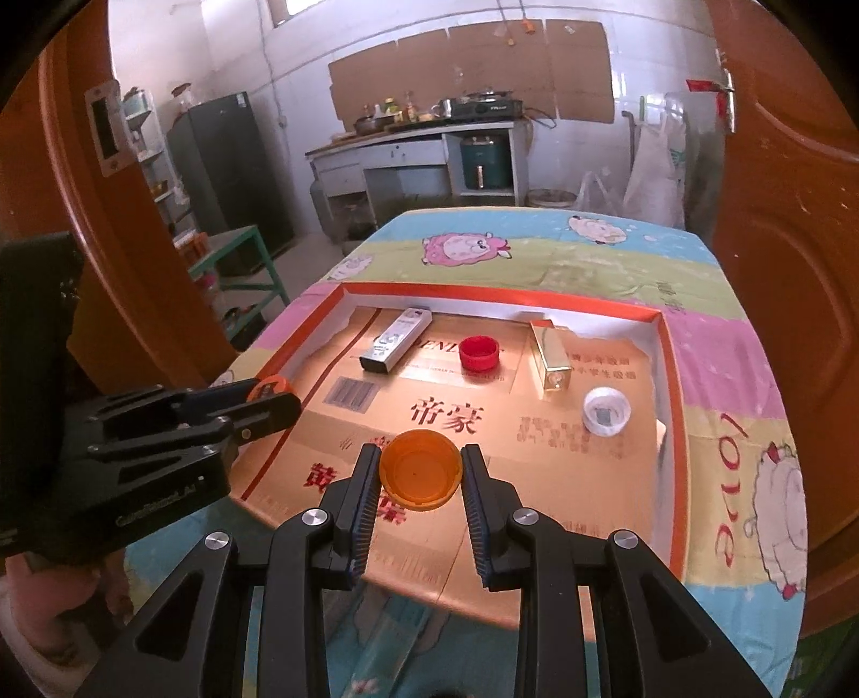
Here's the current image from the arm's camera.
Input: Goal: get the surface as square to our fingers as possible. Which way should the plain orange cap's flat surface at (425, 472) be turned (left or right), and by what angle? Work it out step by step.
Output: Normal (right, down, forward): (-0.05, -0.39, -0.92)
Fingers: (-0.02, -0.20, 0.98)
Result: Turn it right by 5 degrees.
